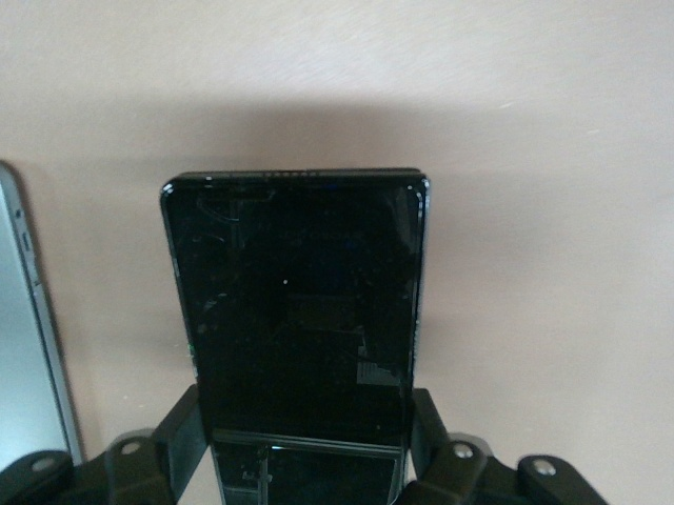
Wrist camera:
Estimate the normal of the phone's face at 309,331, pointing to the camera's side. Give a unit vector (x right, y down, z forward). (-0.05, 0.37, -0.93)
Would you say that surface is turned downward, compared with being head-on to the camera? yes
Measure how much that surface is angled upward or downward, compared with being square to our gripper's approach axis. downward by 15 deg
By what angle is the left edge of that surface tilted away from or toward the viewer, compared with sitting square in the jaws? away from the viewer by 3 deg
